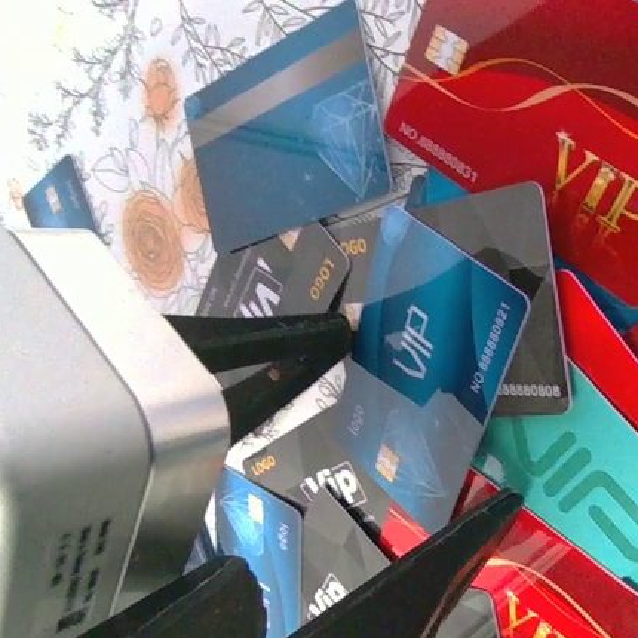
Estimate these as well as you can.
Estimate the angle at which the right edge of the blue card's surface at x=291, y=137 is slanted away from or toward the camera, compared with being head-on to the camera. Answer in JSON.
{"direction": "toward", "degrees": 51}
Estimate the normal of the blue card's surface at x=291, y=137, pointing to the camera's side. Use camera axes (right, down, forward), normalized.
x=-0.75, y=0.13, z=-0.64
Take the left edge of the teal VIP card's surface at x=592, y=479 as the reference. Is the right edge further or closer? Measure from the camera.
Closer.
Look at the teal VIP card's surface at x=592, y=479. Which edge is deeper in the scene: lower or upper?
Lower.
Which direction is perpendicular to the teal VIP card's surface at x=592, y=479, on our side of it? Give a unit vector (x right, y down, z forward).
x=-0.78, y=0.22, z=-0.59
